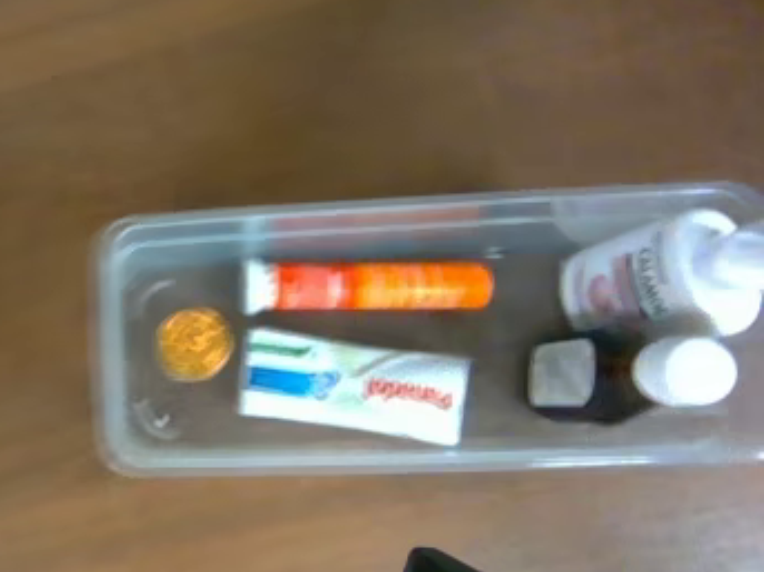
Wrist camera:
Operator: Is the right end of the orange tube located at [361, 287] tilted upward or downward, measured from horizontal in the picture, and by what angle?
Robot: 0°
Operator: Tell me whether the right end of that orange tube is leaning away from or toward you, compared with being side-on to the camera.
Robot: away
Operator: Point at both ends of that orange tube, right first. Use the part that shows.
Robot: [493, 287] and [243, 286]
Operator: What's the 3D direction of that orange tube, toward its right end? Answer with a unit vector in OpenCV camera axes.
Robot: (0.96, 0.02, 0.28)
